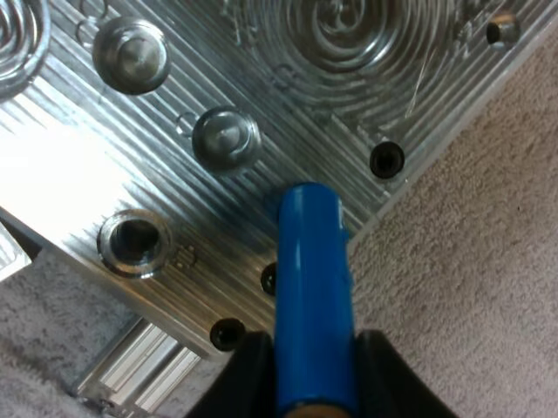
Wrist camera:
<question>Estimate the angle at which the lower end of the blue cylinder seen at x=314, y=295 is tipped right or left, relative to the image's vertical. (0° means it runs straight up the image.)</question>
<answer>1° right</answer>
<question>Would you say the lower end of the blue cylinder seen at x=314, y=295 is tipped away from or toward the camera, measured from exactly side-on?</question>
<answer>toward the camera</answer>
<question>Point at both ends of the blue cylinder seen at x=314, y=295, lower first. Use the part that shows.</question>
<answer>x=316, y=415 and x=312, y=184</answer>
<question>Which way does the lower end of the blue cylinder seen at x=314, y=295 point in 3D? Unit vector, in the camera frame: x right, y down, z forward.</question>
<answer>(-0.04, 0.58, -0.81)</answer>
